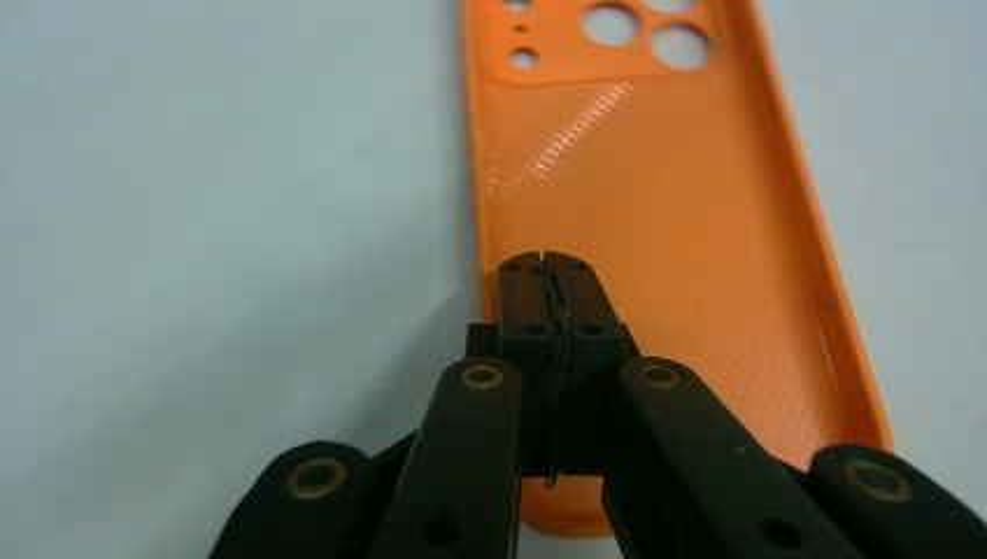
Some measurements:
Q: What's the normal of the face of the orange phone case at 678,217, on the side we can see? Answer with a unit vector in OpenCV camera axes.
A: (-0.02, -0.33, -0.94)
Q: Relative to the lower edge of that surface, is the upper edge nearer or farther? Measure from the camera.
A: Farther
